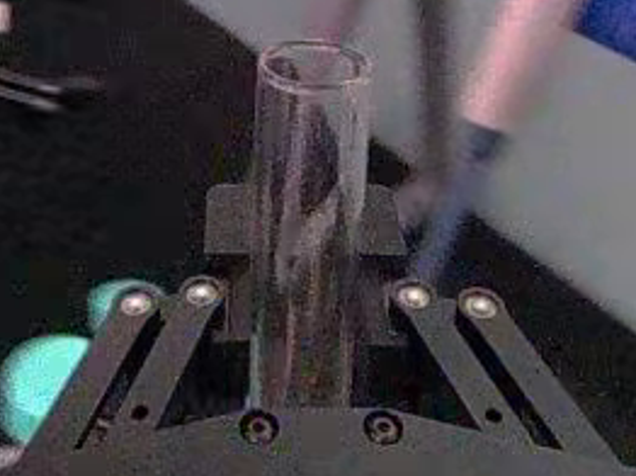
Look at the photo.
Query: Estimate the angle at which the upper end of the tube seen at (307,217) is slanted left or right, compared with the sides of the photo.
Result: 2 degrees right
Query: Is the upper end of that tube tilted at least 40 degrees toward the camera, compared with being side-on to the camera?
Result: no
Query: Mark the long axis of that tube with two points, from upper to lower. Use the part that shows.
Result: (312,43) and (301,409)
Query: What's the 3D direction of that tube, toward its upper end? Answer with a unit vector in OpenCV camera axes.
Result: [0.04, -0.89, -0.45]
